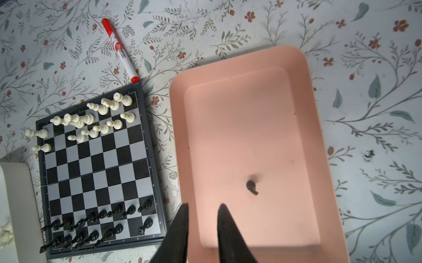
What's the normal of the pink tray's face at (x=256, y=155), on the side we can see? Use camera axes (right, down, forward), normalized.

x=-0.16, y=-0.06, z=-0.99

